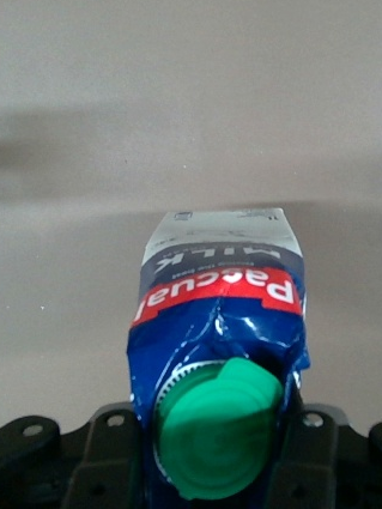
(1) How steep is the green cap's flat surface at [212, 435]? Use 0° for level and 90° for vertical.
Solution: 10 deg
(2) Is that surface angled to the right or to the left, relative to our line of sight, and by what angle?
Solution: 1 deg to the left
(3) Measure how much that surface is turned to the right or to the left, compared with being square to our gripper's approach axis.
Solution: 5 deg to the right
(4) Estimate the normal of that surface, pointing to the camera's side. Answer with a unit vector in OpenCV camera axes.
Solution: (-0.06, 0.04, -1.00)
